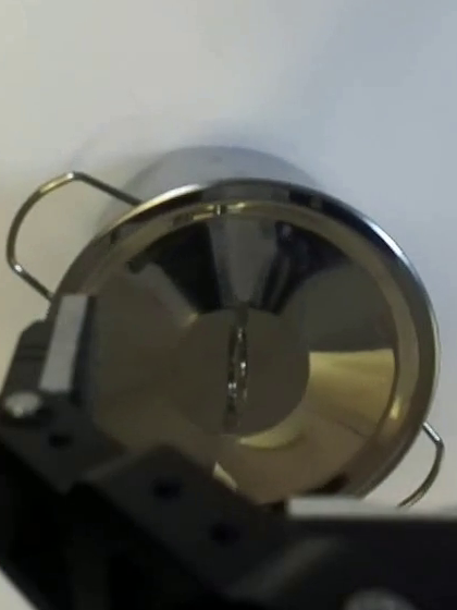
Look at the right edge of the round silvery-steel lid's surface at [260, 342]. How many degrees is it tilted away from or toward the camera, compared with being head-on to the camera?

7° away

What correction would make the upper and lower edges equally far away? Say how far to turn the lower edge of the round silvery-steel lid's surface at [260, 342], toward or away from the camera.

turn it 20° toward the camera

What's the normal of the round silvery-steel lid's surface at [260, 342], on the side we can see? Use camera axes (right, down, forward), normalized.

(0.08, 0.30, -0.95)

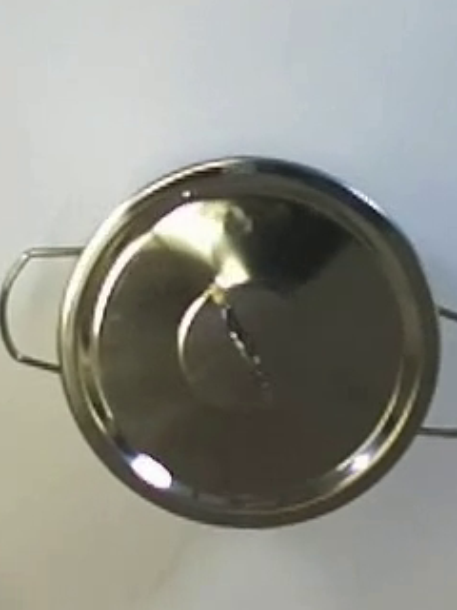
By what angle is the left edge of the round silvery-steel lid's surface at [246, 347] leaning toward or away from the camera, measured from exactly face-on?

0°

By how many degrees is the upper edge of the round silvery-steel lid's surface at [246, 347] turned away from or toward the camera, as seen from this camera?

8° toward

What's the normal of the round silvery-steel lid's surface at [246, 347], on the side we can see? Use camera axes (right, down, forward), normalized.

(-0.02, 0.11, -0.99)

